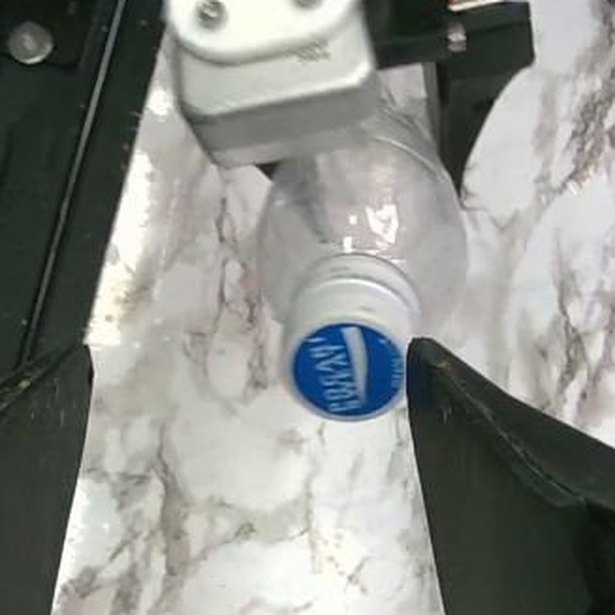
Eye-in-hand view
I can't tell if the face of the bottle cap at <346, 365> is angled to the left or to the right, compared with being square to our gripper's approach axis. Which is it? to the left
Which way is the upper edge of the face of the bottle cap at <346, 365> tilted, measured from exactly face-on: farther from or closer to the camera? closer to the camera
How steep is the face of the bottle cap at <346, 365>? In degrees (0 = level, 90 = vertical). 42 degrees
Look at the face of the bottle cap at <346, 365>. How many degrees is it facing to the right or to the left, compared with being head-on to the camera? to the left by 5 degrees
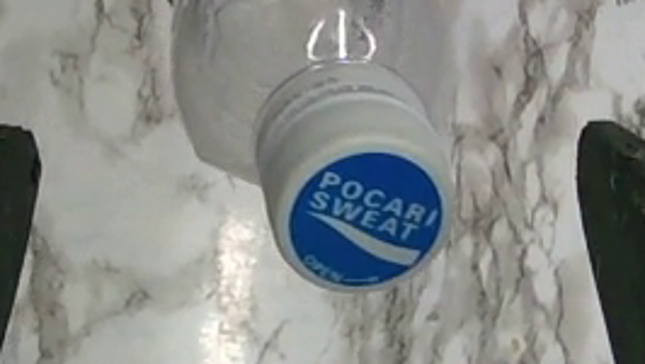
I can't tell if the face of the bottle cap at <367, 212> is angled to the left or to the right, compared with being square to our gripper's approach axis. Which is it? to the right
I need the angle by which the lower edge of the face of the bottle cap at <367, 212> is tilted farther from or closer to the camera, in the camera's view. farther from the camera by 35 degrees
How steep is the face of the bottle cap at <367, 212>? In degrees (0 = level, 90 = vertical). 25 degrees
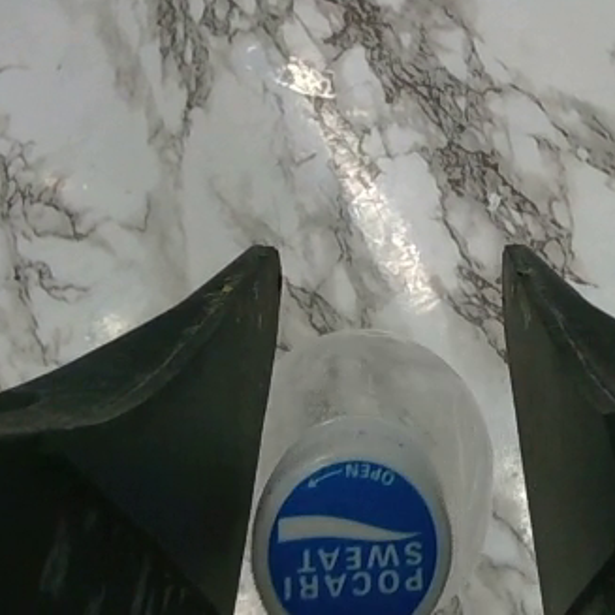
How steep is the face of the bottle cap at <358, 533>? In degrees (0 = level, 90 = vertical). 5 degrees
